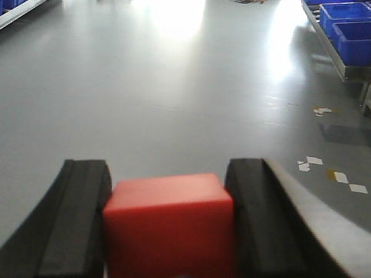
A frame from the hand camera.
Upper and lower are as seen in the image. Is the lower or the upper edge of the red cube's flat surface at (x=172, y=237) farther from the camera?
The lower edge
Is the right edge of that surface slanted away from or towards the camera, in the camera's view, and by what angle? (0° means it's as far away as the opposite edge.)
Away from the camera by 1°
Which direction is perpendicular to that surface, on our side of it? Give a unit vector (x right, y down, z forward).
x=0.06, y=0.29, z=-0.95
